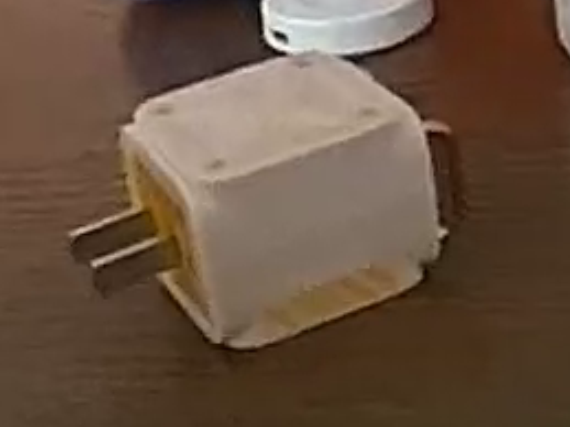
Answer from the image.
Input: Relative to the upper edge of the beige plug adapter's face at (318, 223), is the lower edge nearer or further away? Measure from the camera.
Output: further away
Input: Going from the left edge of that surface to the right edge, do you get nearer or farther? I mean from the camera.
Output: farther
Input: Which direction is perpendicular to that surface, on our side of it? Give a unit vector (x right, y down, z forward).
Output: [0.37, 0.37, -0.85]
